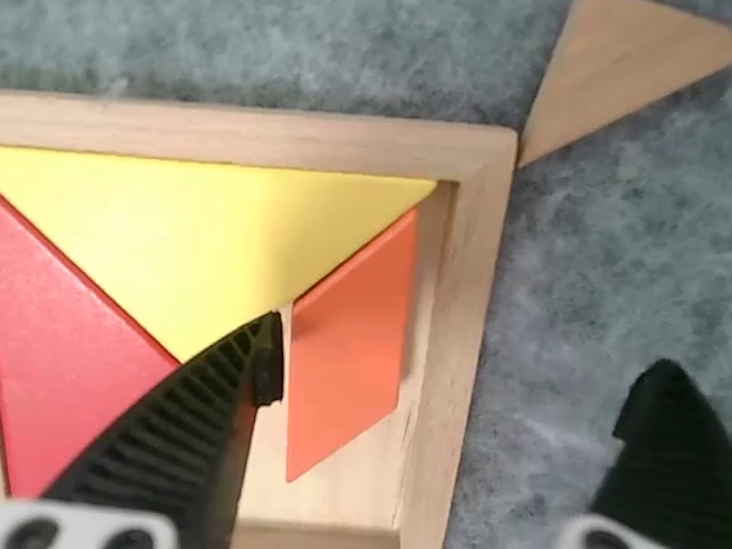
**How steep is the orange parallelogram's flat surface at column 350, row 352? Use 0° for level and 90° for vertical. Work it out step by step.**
Normal (right, down, forward): [0.04, 0.44, -0.90]
Up: [0.04, 0.41, -0.91]
Result: 2 degrees

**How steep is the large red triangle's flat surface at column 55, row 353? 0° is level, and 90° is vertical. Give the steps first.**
Normal (right, down, forward): [0.01, 0.41, -0.91]
Up: [0.04, 0.41, -0.91]
Result: 2 degrees

